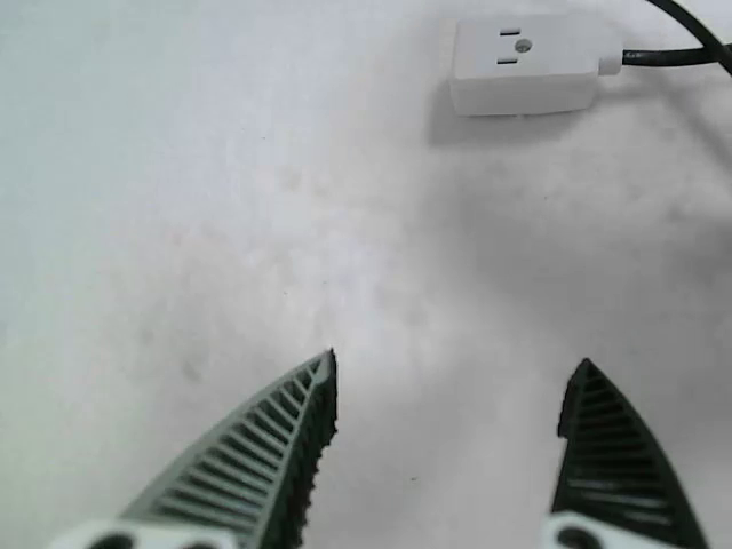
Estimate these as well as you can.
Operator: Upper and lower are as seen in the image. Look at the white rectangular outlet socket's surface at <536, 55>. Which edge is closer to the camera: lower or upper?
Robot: Lower
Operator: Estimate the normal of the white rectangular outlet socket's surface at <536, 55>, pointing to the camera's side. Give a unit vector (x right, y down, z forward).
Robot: [-0.27, -0.31, -0.91]
